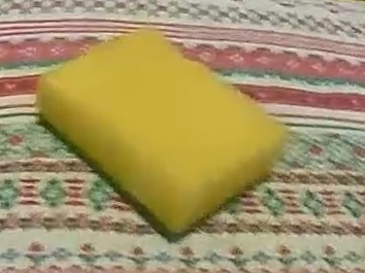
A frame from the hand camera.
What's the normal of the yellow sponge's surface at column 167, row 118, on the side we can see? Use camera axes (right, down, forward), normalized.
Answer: (0.17, -0.68, -0.72)
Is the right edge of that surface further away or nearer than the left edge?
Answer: further away
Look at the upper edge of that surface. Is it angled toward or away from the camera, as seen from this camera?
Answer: away
